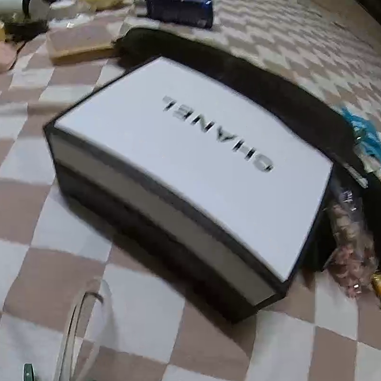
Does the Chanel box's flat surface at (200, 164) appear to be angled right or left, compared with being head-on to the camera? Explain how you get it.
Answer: Normal (right, down, forward): [0.23, -0.58, -0.78]
Result: Right
